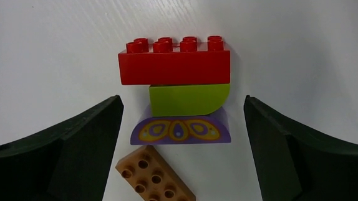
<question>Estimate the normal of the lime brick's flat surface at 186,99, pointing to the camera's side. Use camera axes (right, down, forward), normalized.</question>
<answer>x=-0.12, y=0.38, z=-0.92</answer>
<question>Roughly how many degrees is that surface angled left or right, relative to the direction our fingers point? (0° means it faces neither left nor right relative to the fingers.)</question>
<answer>left by 5°</answer>
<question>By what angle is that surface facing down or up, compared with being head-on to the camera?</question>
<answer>down by 22°</answer>
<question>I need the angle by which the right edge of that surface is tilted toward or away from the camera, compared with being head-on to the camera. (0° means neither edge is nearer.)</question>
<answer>toward by 5°</answer>
